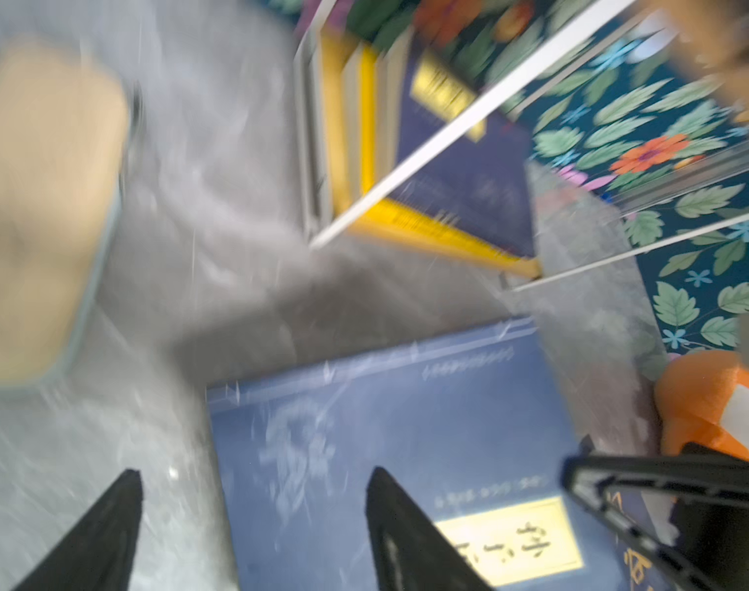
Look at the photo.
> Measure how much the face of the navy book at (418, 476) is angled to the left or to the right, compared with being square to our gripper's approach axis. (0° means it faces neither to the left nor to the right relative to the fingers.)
1 degree to the left
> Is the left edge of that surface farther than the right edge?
no
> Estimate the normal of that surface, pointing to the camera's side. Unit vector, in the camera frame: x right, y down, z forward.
(0.32, -0.16, -0.93)
